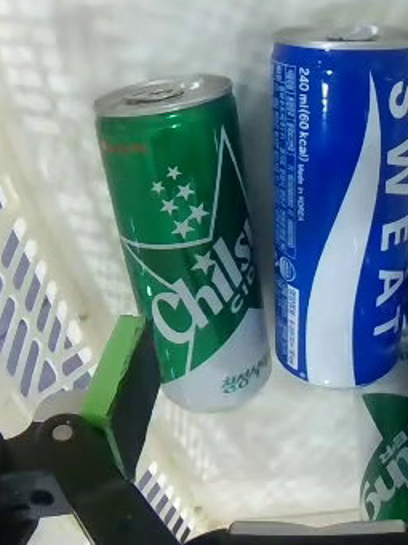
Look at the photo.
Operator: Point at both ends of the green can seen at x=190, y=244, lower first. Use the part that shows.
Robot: x=229, y=408 and x=158, y=79
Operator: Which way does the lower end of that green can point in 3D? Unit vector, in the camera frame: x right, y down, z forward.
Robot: x=0.19, y=0.87, z=0.45
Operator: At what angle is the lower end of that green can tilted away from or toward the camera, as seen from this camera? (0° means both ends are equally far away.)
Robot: away from the camera by 26°
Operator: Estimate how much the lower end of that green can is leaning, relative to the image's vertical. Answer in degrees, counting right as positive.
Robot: 12
